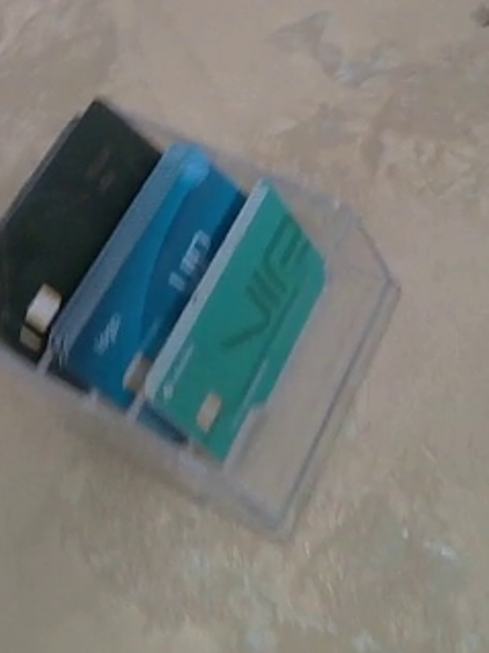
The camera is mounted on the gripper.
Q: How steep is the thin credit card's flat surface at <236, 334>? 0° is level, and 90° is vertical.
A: 66°
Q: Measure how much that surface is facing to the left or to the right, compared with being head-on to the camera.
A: 50° to the right
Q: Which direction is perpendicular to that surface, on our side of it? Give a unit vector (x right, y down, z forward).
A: x=0.76, y=0.17, z=-0.63
